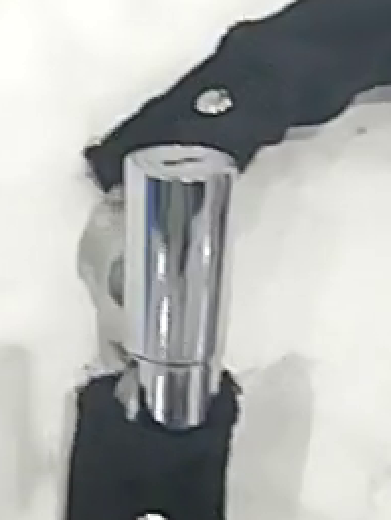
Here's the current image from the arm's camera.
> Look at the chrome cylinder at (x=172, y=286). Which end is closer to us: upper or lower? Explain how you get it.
Ends: upper (x=171, y=144); lower (x=172, y=428)
Axis, lower to upper (right, down, forward): [0.00, -0.97, -0.23]
Result: Upper.
